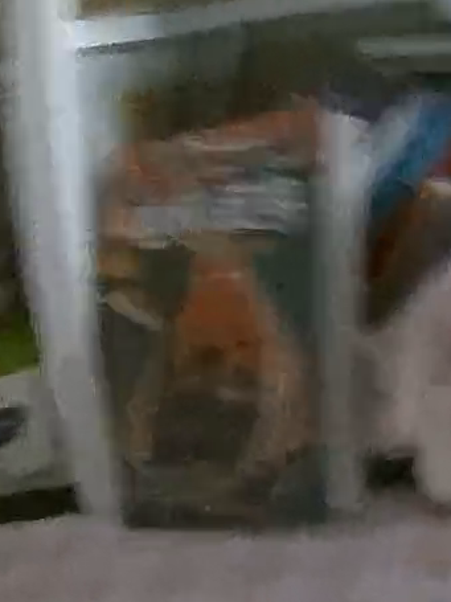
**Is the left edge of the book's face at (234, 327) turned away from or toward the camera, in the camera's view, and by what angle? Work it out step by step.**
Normal (right, down, forward): x=-0.58, y=0.02, z=-0.82
Result: 35 degrees away

